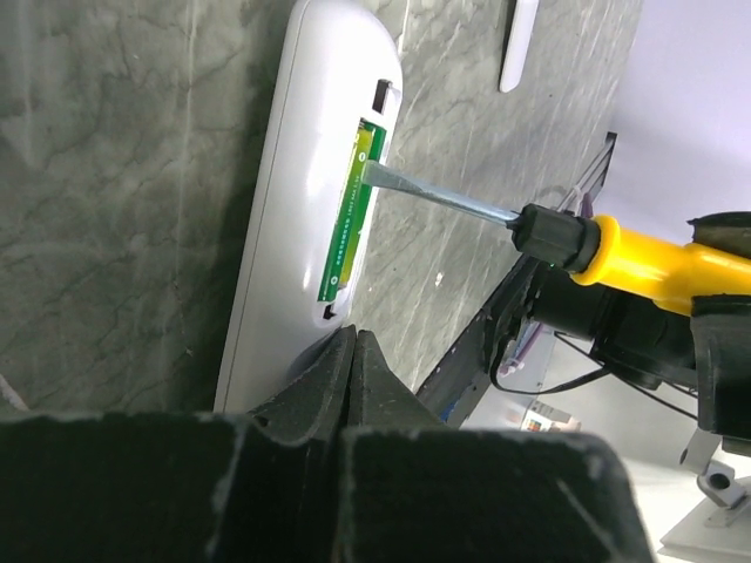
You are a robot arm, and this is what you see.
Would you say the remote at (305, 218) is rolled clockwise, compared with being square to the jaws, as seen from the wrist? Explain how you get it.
Ends: upper (355, 1); lower (260, 418)
Axis, lower to upper (right, down, forward): x=0.26, y=-0.93, z=-0.26
Fingers: x=0.01, y=-0.77, z=0.64
Result: yes
